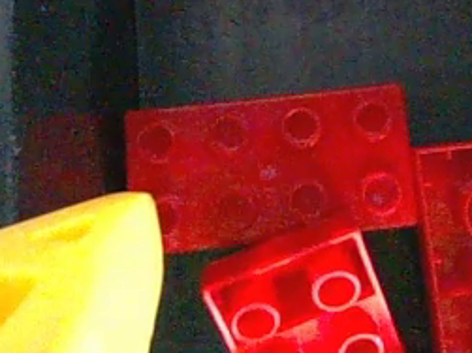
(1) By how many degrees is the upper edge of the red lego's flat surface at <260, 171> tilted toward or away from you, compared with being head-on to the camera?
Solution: 0 deg
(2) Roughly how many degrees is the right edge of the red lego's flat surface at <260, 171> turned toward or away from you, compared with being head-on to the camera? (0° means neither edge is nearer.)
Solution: 6 deg toward
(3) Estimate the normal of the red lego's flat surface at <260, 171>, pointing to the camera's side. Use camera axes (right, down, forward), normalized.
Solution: (-0.14, 0.01, -0.99)
